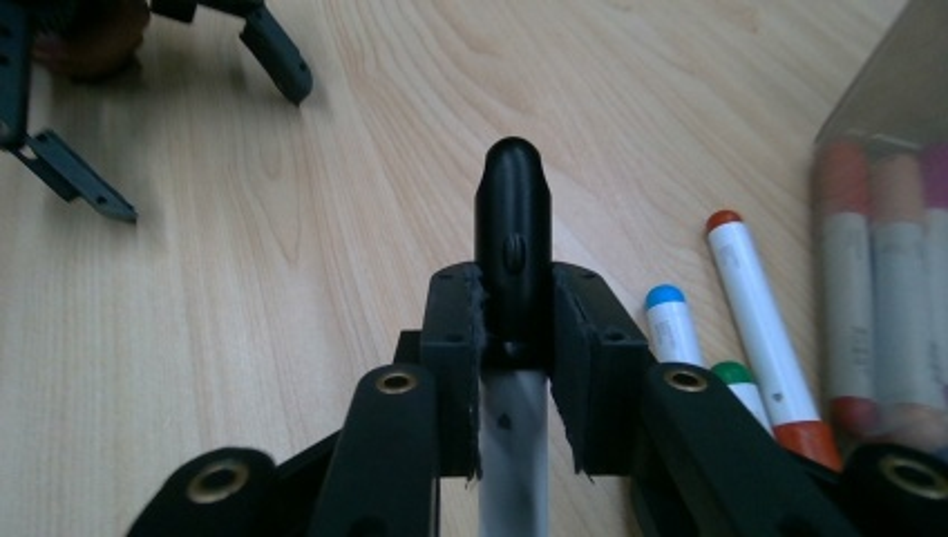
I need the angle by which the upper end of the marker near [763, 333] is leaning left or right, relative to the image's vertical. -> Left by 20°.
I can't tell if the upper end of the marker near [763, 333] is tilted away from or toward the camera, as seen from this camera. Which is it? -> Away.
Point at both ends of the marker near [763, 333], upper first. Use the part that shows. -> [720, 211] and [813, 471]
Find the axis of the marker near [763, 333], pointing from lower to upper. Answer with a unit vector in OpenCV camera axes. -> [0.00, -0.84, 0.55]
